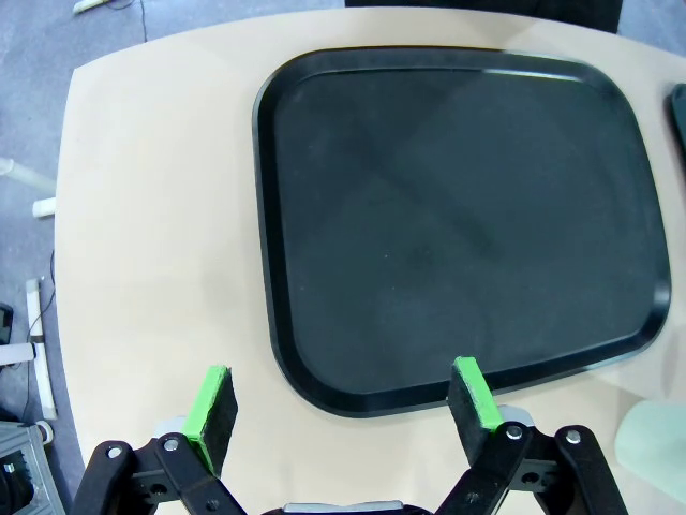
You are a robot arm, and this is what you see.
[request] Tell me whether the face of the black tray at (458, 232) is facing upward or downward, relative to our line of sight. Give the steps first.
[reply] Normal (right, down, forward): [0.04, -0.11, -0.99]
Result: upward
